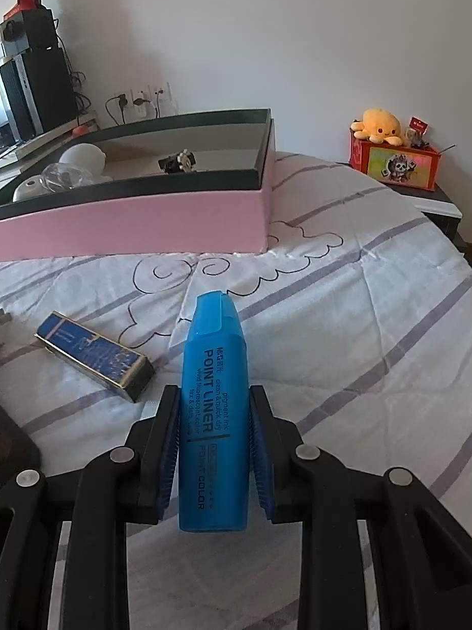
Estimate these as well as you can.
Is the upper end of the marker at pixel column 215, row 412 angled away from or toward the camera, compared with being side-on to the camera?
away

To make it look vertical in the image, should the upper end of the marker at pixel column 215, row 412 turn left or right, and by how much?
turn it 1 degree left

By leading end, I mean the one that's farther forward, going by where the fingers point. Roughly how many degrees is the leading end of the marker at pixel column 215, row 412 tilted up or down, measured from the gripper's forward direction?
35 degrees up

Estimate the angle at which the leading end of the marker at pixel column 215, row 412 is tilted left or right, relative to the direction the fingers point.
1 degree right

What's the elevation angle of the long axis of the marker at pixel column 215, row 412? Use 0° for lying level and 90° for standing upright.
4 degrees

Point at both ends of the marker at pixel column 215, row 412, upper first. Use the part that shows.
column 217, row 291 and column 213, row 533

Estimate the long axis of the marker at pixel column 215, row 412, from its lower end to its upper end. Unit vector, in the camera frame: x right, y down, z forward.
x=-0.03, y=-0.76, z=0.65

